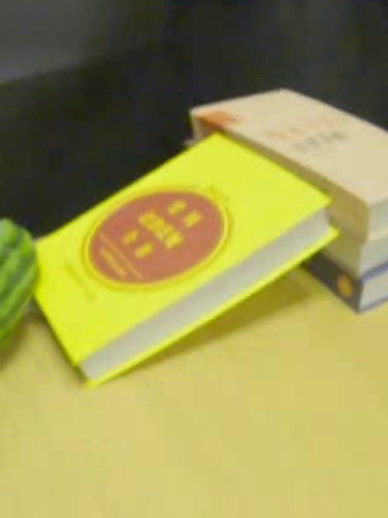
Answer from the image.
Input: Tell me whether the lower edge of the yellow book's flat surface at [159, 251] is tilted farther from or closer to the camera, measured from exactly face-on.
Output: Closer to the camera
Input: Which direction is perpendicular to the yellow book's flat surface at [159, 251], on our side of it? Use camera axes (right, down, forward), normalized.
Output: x=-0.27, y=-0.68, z=-0.69
